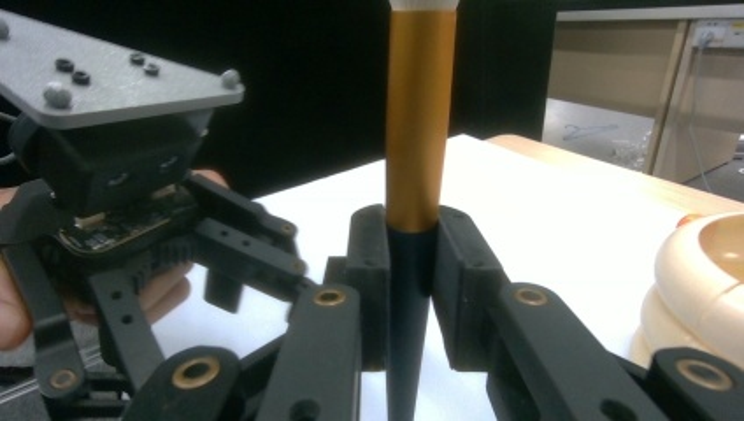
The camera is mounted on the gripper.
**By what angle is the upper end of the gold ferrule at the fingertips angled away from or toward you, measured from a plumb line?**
away from me by 6 degrees

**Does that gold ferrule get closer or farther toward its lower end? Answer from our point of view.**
farther

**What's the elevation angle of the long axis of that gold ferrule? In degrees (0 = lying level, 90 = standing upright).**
82 degrees

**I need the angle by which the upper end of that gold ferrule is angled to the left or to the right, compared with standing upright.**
to the right by 5 degrees

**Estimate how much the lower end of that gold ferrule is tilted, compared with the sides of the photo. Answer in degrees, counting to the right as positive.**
-2

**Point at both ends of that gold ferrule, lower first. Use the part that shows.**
(413, 231) and (421, 11)

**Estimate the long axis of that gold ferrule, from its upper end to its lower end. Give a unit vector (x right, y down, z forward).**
(0.01, 0.91, 0.41)

